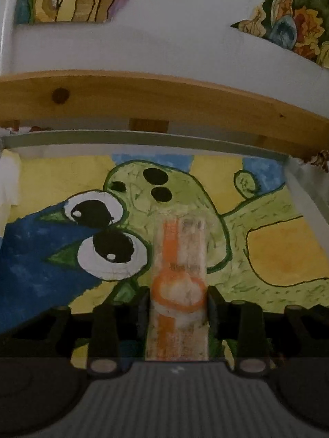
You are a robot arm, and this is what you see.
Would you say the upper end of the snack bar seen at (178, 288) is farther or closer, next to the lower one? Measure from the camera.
farther
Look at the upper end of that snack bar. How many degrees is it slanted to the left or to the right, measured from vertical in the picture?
to the right by 4°
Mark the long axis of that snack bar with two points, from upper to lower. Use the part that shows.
(183, 214) and (173, 362)
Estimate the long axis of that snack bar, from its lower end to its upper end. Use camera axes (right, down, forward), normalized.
x=0.09, y=-0.84, z=0.53
